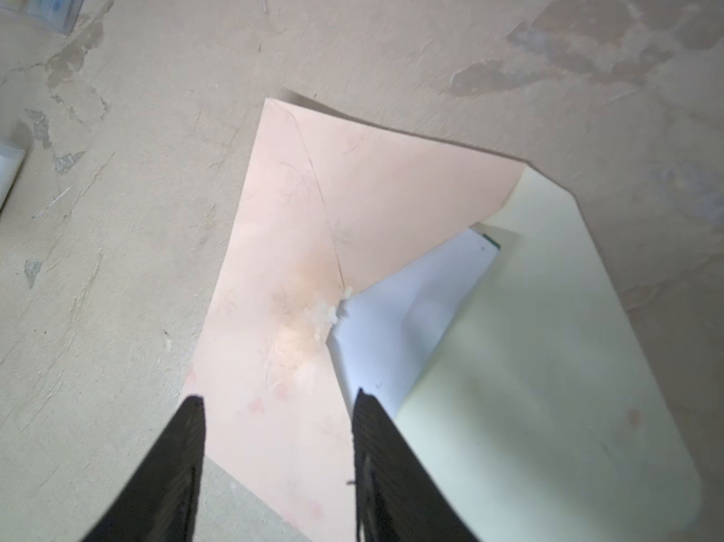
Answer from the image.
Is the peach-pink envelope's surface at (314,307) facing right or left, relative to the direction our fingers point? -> Left.
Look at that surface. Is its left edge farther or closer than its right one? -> Farther.
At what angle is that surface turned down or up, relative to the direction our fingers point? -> Up by 35°.
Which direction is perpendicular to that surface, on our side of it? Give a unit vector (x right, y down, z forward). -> [-0.18, 0.00, -0.98]
